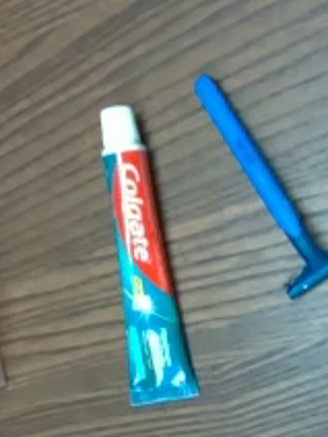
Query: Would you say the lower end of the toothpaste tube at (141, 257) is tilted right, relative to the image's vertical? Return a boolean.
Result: true
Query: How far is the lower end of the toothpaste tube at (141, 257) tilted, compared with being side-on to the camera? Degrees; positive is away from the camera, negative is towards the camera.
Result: -3
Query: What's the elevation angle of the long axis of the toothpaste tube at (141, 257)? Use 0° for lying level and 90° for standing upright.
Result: 3 degrees
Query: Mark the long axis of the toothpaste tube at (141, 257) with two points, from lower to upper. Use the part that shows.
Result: (166, 401) and (115, 107)
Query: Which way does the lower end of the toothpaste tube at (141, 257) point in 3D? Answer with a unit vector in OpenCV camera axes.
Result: [0.16, 0.98, -0.10]
